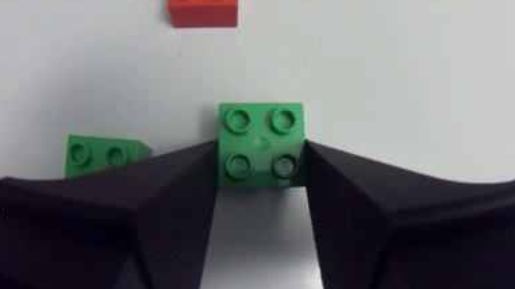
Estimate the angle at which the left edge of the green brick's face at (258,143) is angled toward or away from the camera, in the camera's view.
1° away from the camera
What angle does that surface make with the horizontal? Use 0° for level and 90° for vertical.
5°
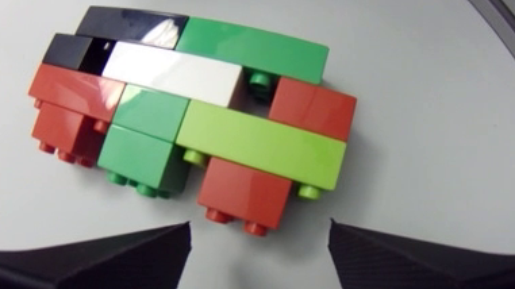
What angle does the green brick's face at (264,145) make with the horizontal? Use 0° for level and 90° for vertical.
0°
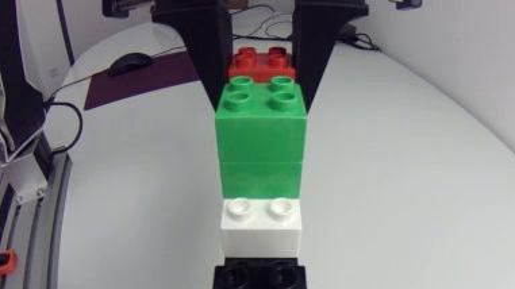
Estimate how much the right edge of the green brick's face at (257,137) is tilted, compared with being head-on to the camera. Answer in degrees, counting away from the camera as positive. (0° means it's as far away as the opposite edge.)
-2
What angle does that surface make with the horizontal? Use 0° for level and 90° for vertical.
84°
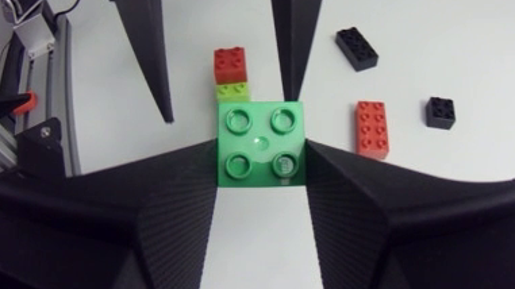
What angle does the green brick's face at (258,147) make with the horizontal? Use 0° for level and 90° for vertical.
27°
